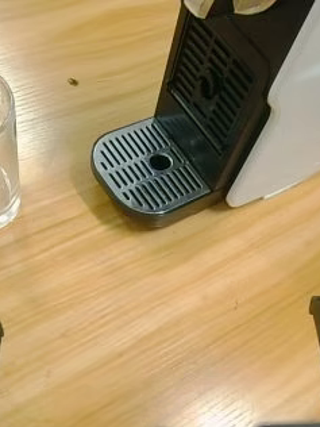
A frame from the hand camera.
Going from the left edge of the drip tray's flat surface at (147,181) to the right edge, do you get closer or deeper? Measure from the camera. Deeper.
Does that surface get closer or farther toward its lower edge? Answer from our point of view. Closer.
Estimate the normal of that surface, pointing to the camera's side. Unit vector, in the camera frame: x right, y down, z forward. [0.23, -0.60, -0.76]
